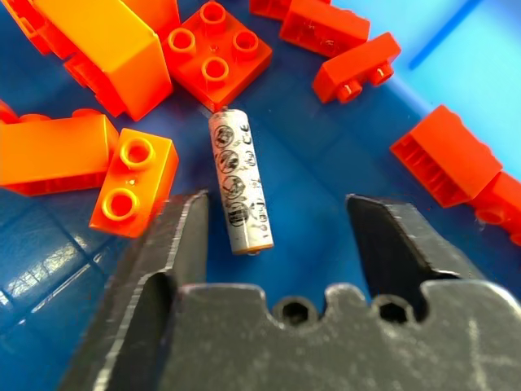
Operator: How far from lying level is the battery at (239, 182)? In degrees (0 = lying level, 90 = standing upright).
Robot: 2°
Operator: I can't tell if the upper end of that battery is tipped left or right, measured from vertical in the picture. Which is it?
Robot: left
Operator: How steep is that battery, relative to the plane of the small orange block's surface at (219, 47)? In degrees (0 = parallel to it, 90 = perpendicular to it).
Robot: 7°
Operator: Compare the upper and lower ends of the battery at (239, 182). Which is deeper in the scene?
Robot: upper
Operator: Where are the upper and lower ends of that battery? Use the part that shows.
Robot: (224, 108) and (254, 254)
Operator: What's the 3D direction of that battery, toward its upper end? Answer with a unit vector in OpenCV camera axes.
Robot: x=-0.21, y=-0.95, z=0.24
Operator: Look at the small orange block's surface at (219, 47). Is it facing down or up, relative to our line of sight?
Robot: up
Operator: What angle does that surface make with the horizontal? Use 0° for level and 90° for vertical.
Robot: 6°
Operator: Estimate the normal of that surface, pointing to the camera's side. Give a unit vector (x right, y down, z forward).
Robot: x=0.20, y=-0.16, z=-0.97
